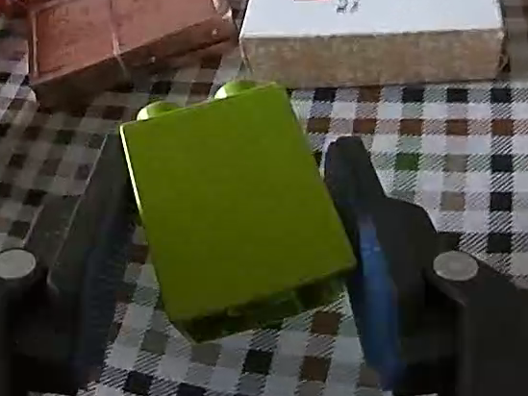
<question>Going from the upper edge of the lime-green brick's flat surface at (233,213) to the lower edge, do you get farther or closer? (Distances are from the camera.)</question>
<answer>closer</answer>
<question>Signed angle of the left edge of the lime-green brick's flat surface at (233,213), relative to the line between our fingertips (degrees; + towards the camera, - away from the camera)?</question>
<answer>-3</answer>
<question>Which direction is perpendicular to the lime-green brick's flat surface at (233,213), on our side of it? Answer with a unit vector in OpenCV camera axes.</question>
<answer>(0.01, -0.34, -0.94)</answer>
